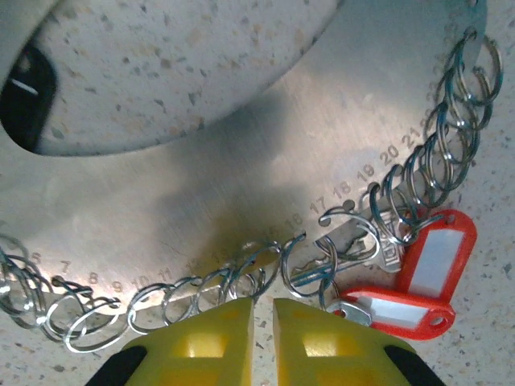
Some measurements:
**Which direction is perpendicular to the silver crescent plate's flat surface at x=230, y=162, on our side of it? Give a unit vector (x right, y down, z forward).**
[0.08, 0.25, -0.96]

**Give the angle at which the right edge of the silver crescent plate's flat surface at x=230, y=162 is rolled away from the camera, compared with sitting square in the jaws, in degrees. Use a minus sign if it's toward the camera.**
5

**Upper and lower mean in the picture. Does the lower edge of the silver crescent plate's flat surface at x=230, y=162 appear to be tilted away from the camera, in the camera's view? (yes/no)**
Yes.

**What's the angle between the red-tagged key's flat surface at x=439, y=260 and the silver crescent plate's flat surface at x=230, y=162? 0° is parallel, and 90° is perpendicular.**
6 degrees.

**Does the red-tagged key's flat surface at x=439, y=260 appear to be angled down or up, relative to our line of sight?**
Down.

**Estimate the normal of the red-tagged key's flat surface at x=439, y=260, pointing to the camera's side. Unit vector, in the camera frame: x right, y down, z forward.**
[-0.01, 0.21, -0.98]

